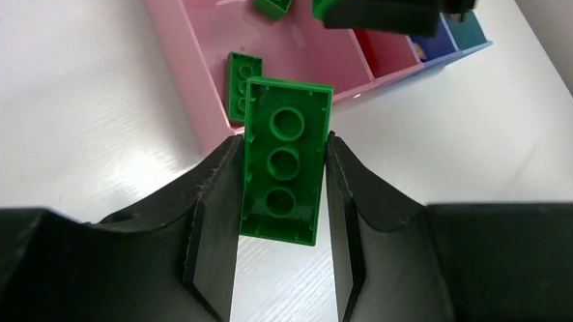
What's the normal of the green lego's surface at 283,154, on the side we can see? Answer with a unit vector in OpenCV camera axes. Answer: [-0.14, 0.35, -0.93]
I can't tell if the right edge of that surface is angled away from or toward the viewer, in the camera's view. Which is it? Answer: toward
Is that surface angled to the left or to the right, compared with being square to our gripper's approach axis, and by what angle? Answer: 8 degrees left
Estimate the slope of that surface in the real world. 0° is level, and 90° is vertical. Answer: 48 degrees
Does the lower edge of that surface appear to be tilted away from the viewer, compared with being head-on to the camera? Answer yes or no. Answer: yes
